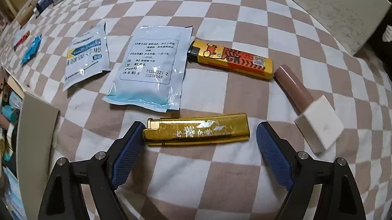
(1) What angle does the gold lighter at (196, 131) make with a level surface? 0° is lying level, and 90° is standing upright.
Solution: 0 deg
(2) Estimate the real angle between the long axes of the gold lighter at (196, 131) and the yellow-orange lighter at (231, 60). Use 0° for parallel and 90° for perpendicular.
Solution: 22 deg
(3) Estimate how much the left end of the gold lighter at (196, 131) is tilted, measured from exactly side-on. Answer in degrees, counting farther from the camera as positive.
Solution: 2
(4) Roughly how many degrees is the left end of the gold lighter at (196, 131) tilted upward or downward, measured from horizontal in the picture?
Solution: Downward by 5 deg
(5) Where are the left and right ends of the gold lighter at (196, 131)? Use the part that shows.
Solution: (143, 134) and (249, 125)
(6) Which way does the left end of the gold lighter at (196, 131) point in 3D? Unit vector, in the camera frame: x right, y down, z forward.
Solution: (-1.00, 0.09, 0.03)
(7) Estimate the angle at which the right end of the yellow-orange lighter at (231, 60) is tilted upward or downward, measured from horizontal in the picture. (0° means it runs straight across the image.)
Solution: Downward by 15 deg
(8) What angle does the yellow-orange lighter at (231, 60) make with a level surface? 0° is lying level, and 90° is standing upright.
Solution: 1 deg
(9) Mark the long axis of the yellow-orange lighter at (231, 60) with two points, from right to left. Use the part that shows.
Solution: (274, 72) and (188, 50)
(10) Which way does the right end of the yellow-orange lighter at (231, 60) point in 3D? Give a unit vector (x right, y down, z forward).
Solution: (0.95, 0.28, -0.13)
